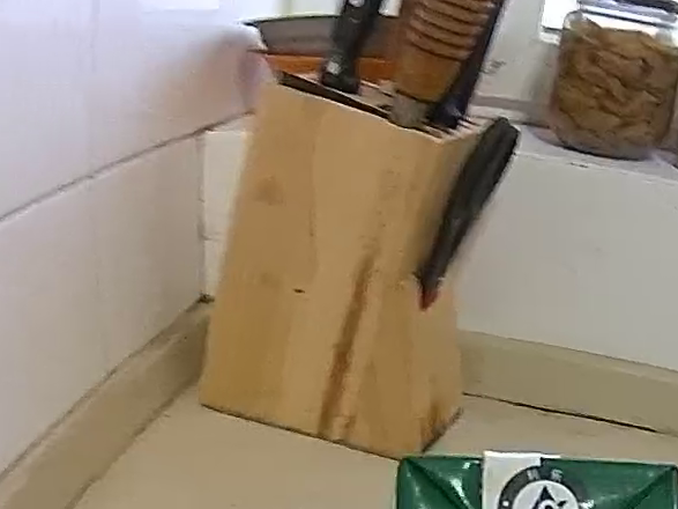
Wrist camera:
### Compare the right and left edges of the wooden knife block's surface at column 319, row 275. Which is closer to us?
The right edge.

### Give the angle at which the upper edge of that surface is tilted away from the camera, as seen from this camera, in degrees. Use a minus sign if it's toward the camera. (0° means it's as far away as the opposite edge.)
-18

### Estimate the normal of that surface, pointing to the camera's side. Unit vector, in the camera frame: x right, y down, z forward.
[-0.48, 0.25, -0.84]

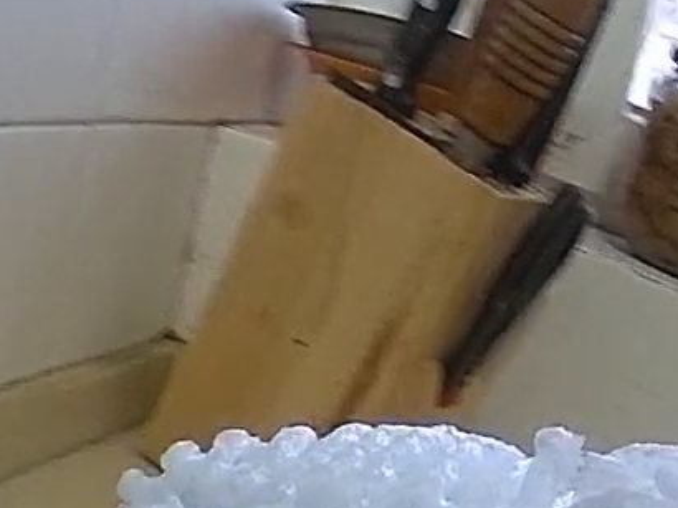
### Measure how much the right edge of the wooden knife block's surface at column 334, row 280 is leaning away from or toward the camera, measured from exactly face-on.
31 degrees toward the camera.

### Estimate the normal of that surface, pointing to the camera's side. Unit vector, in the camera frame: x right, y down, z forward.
[-0.51, 0.03, -0.86]

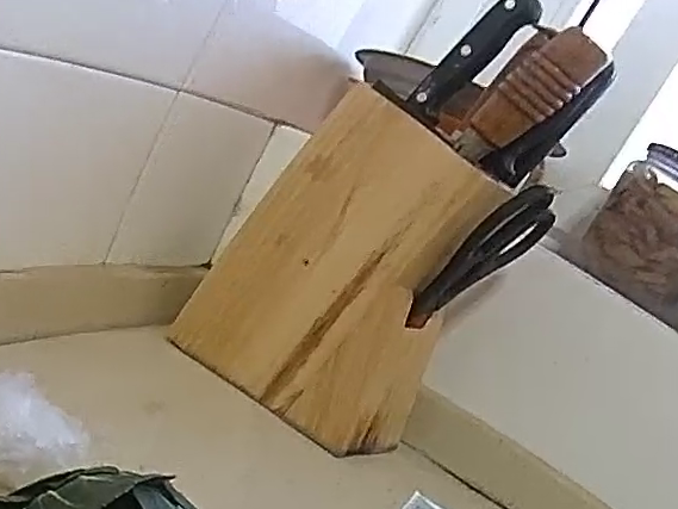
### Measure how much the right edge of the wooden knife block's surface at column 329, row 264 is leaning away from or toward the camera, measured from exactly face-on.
32 degrees toward the camera.

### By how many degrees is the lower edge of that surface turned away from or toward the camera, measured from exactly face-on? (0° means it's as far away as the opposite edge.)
8 degrees toward the camera.

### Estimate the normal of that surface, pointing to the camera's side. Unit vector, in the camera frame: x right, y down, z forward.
[-0.52, -0.12, -0.84]

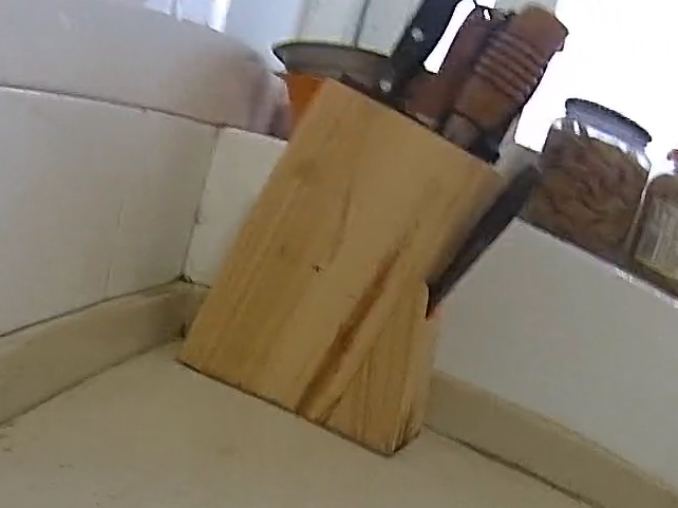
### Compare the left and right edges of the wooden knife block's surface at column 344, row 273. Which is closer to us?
The right edge.

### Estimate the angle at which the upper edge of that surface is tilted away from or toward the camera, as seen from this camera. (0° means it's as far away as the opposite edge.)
2 degrees toward the camera.

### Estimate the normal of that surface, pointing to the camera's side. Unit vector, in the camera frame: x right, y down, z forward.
[-0.34, 0.01, -0.94]

